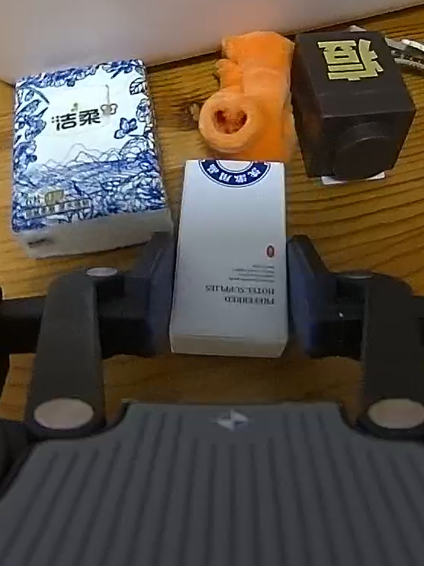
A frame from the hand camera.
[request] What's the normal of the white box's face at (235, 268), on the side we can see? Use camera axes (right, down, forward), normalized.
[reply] x=-0.04, y=-0.39, z=-0.92
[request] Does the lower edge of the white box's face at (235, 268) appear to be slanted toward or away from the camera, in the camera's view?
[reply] Toward.
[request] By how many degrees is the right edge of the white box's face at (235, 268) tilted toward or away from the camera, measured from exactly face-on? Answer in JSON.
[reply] {"direction": "none", "degrees": 0}
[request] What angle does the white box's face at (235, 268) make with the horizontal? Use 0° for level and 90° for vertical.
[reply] 3°.
